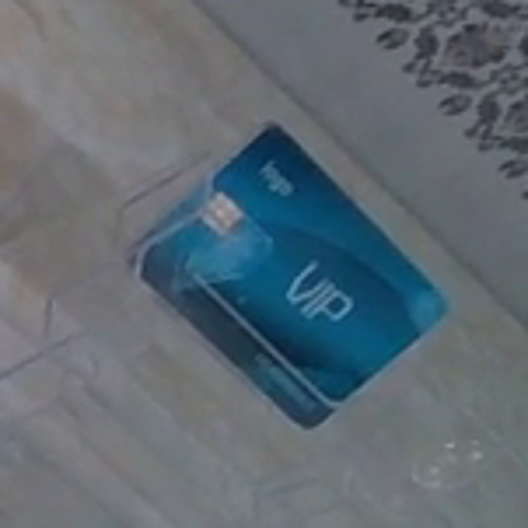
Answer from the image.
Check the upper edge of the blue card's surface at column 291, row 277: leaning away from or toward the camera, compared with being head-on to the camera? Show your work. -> Normal (right, down, forward): (0.47, 0.38, -0.80)
Result: toward
